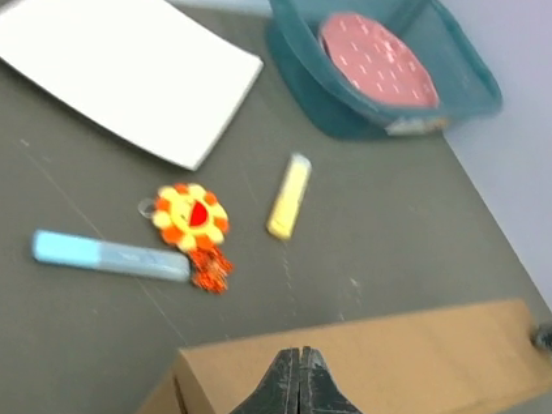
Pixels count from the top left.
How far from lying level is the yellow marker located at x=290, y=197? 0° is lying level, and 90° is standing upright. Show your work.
Ends: upper x=303, y=155; lower x=277, y=237
Axis, lower to upper (right, down, forward): (0.23, -0.66, 0.71)
Up: (0.47, -0.55, -0.69)
Result: 1°
